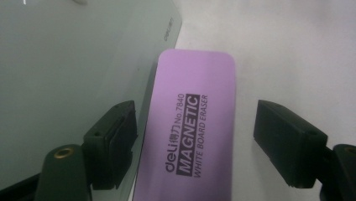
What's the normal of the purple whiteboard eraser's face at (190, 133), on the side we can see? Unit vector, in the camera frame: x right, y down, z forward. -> (-0.04, -0.32, -0.95)
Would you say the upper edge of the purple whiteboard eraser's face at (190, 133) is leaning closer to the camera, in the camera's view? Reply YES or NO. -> NO
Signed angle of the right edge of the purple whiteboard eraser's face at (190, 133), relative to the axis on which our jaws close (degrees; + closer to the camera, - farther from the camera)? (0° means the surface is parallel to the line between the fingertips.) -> 2
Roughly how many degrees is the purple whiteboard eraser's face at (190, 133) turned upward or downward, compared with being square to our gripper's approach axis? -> Up by 36 deg
